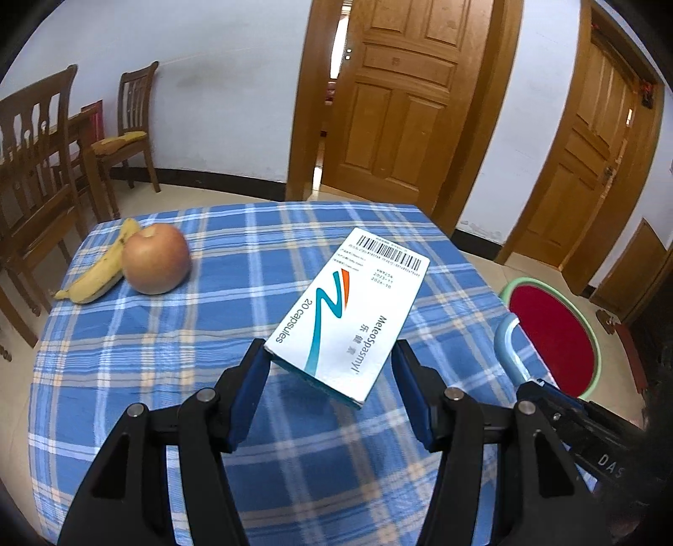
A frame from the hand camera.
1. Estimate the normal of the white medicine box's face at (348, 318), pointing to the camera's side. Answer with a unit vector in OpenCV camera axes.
[0.05, -0.60, -0.80]
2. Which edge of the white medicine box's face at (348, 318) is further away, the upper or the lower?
The upper edge.
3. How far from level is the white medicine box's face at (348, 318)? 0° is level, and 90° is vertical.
13°.
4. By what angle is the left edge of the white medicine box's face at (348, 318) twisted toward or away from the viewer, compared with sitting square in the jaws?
1° toward the viewer.
